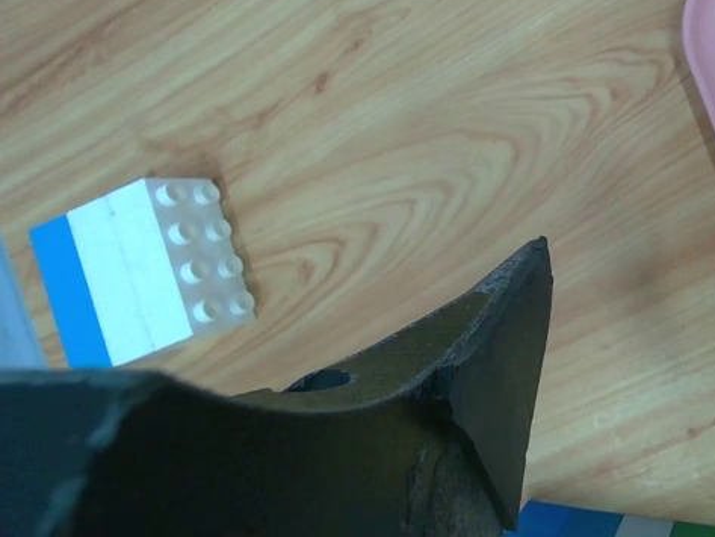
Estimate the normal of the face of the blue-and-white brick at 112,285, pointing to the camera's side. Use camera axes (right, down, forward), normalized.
[-0.55, 0.10, -0.83]
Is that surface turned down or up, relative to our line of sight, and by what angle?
8° down.
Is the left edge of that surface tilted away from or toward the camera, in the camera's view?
Away.
